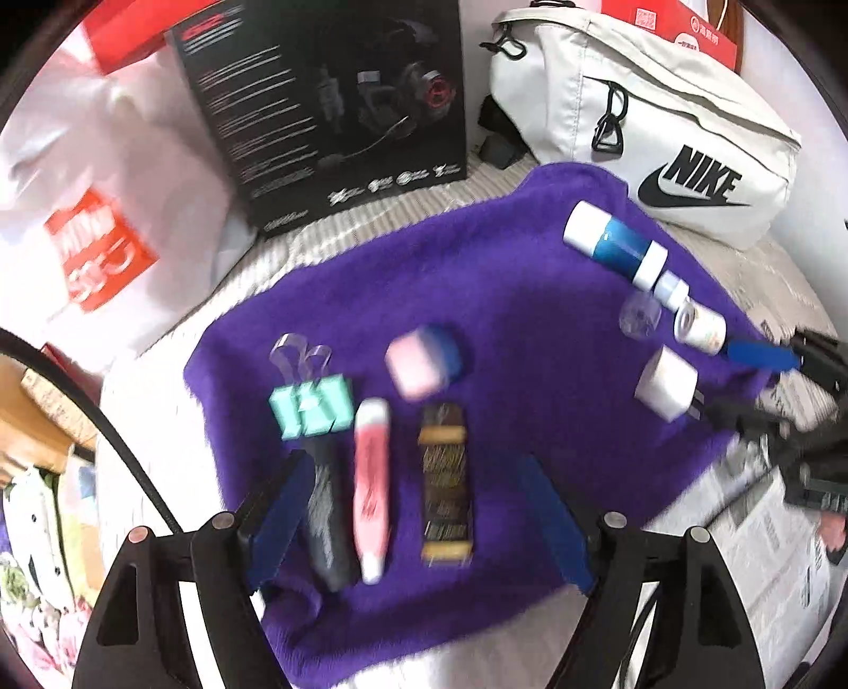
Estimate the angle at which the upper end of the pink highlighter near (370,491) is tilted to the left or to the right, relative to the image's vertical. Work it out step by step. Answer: Ends: upper (373,398); lower (370,584)
Result: 1 degree right.
